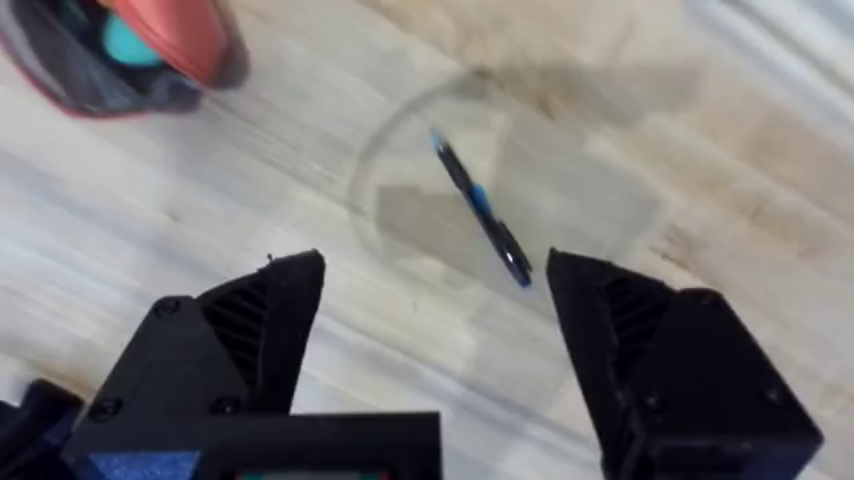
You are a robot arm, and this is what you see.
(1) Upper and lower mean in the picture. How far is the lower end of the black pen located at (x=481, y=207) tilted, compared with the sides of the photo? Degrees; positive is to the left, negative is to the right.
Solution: -33
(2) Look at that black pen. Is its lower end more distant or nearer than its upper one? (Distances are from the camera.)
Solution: more distant
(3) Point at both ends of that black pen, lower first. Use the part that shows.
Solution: (x=530, y=284) and (x=432, y=131)
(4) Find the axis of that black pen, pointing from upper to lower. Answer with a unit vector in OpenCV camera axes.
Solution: [0.55, 0.81, 0.19]
